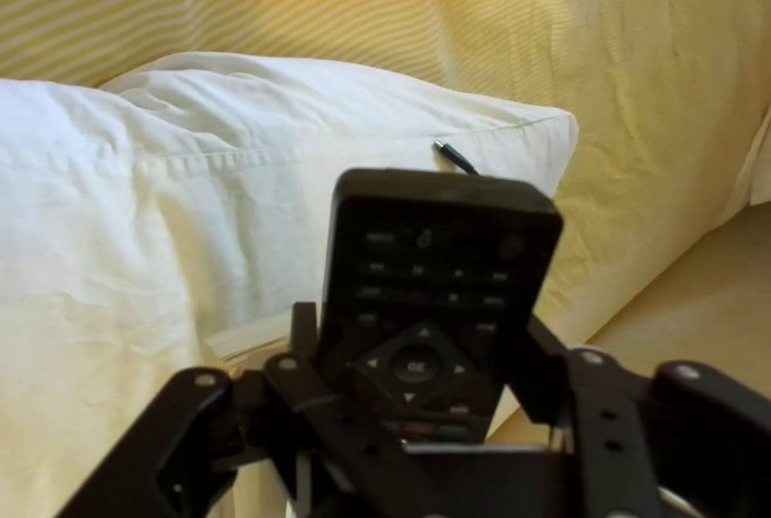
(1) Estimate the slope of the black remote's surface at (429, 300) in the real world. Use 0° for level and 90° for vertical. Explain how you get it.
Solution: Normal (right, down, forward): (0.15, 0.41, -0.90)
Up: (0.68, 0.44, -0.58)
Result: 36 deg
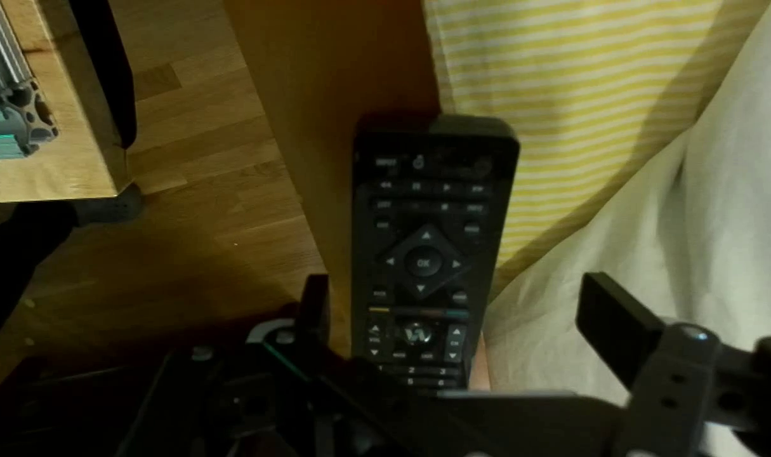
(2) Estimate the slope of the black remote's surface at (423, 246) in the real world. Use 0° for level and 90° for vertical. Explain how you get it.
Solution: Normal (right, down, forward): (-0.04, 0.56, -0.83)
Up: (-0.05, 0.56, -0.83)
Result: 1 deg
